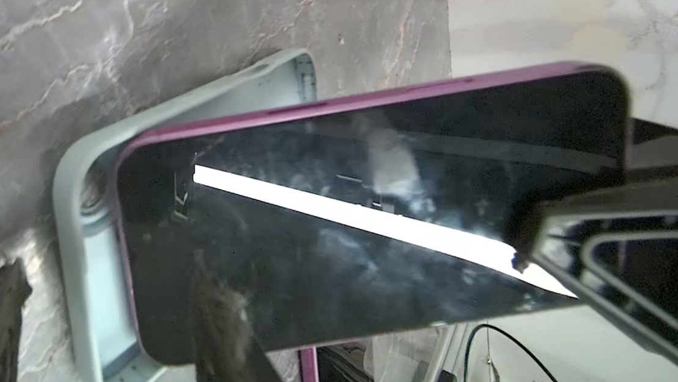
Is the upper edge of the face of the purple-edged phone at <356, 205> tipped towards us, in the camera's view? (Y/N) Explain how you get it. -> Normal (right, down, forward): [0.45, 0.39, -0.81]
Result: Y
